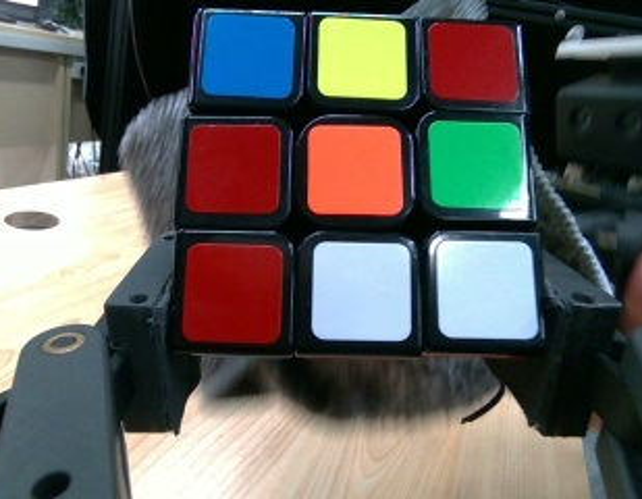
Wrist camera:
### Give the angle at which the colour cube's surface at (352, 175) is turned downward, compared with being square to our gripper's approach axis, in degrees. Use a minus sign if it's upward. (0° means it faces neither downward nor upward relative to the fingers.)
-24

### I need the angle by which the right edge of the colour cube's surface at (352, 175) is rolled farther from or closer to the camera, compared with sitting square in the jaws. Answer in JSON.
{"direction": "closer", "degrees": 1}

